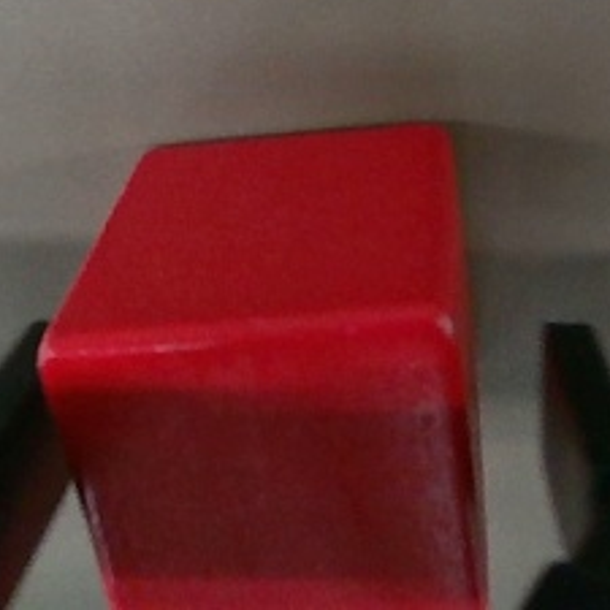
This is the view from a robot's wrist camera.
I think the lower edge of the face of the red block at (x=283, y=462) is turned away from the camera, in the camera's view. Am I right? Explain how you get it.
Normal (right, down, forward): [-0.10, 0.59, -0.80]
Result: Yep
